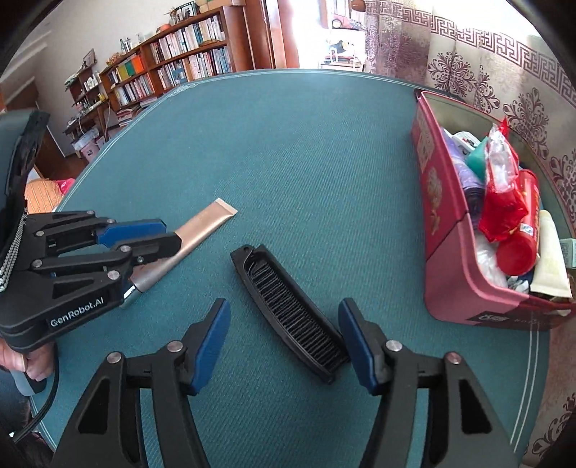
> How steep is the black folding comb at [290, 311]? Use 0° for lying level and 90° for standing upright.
6°
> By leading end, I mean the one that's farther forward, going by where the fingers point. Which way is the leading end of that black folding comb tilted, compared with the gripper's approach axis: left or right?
left
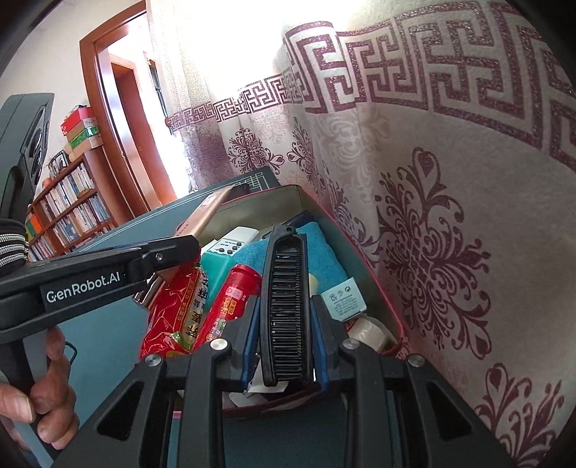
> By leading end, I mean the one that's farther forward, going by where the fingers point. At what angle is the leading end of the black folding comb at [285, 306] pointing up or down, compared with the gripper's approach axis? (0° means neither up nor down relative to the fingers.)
43° up
